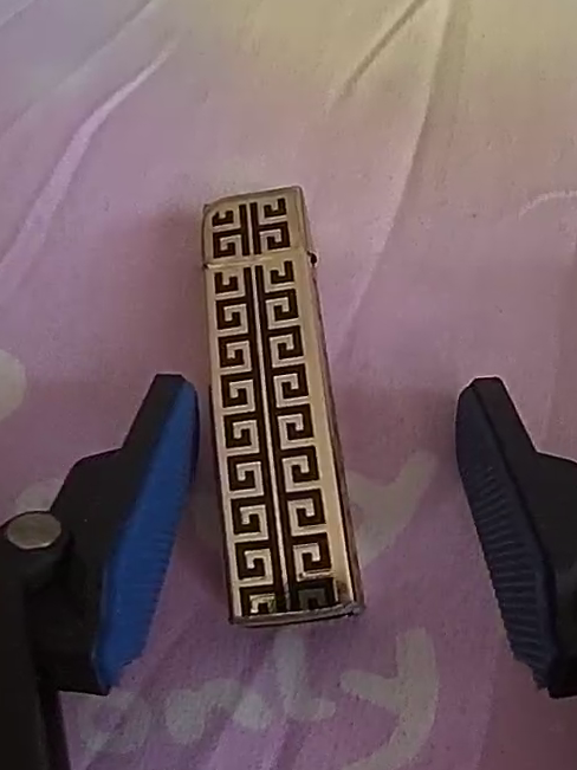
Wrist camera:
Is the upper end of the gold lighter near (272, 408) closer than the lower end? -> No
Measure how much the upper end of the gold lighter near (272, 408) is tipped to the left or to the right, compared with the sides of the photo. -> Left by 6°
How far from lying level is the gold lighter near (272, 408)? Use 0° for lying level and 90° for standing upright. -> 0°
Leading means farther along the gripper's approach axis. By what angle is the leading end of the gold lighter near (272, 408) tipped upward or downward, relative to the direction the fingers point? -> Up by 40°
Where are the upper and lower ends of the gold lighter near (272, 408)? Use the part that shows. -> (253, 189) and (296, 624)
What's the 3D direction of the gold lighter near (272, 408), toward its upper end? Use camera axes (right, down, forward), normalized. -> (-0.10, -0.93, 0.36)
